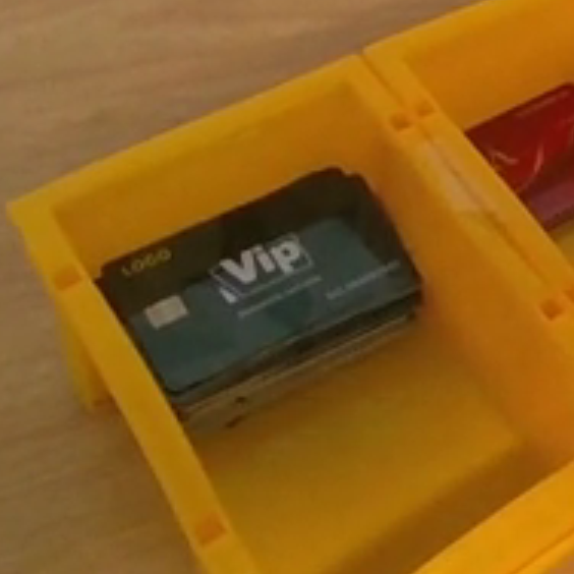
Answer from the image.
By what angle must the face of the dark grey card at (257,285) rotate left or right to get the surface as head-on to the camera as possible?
turn it 1° right
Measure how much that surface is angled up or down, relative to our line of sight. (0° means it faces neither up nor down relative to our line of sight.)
28° up
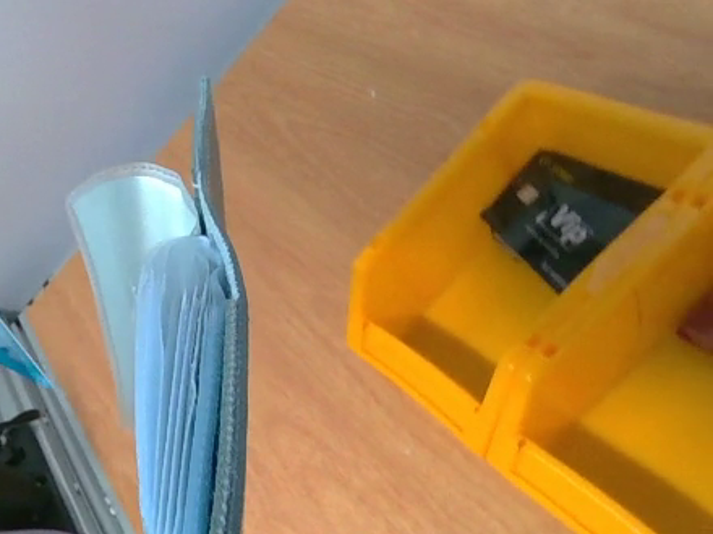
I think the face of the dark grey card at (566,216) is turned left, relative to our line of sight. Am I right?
yes
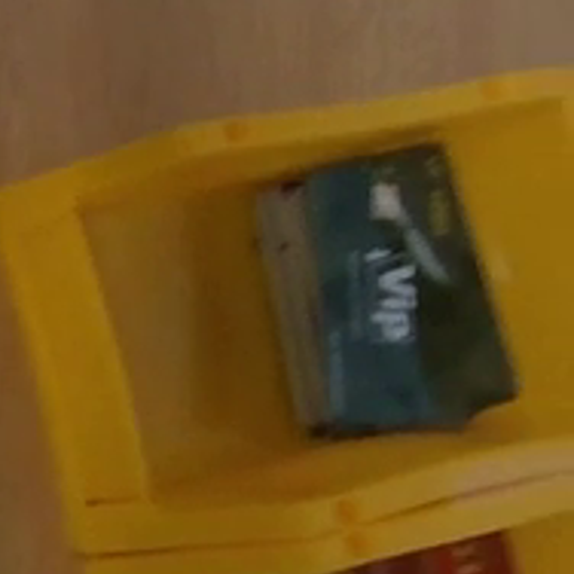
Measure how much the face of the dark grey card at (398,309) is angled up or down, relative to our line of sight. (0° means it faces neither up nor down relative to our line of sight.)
7° up
